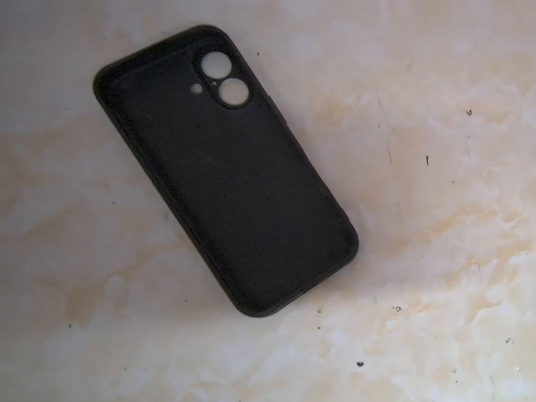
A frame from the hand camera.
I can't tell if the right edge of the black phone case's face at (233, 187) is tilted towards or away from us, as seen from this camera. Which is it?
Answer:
Towards us
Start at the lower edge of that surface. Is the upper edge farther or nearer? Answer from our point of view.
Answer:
Farther
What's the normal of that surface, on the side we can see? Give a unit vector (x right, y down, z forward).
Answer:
x=-0.26, y=-0.30, z=-0.92
